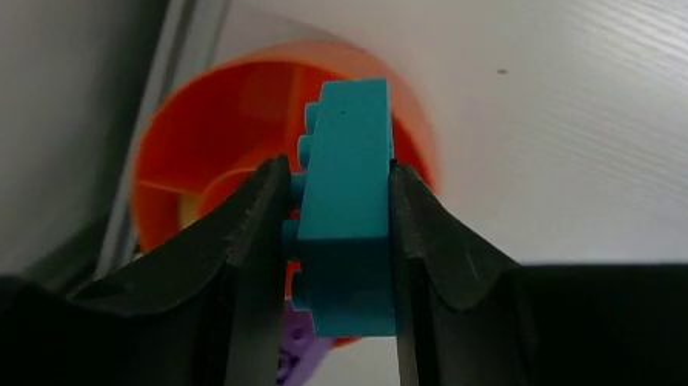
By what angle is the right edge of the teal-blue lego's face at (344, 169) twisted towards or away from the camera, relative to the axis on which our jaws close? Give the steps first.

Normal (right, down, forward): x=-0.09, y=-0.77, z=-0.63
Line between the fingertips: x=1.00, y=-0.01, z=-0.04
Result: 3 deg towards

